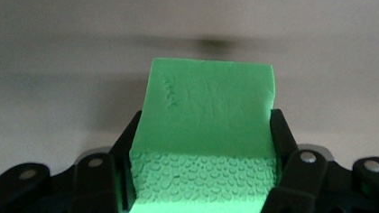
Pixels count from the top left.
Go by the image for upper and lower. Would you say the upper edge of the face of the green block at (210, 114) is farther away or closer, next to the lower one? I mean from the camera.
farther away
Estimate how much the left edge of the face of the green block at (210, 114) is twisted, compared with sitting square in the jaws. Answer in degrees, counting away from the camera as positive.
-4
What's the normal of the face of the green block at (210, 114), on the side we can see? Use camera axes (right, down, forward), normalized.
(-0.01, -0.70, -0.71)
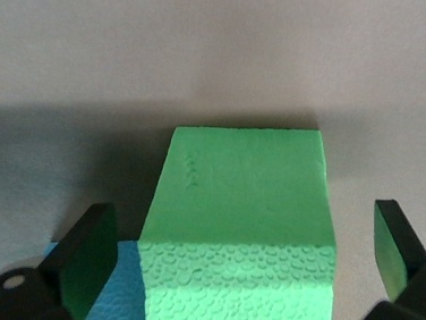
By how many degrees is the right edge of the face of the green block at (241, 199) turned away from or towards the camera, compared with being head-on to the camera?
towards the camera by 1°
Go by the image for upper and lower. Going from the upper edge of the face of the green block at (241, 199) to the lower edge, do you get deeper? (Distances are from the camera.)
nope
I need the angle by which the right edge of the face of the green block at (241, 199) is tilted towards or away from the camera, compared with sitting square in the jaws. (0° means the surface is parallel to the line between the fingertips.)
away from the camera by 2°
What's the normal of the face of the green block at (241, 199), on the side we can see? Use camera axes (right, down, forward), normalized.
(-0.04, -0.81, -0.58)
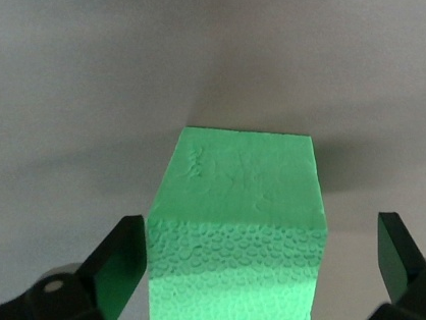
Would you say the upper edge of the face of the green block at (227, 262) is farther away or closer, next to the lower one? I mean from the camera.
closer
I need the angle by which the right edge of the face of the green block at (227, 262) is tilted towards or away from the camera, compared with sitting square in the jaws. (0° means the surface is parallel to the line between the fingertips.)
away from the camera by 1°
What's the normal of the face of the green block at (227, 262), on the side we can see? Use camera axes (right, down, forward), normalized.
(-0.13, 0.53, -0.84)
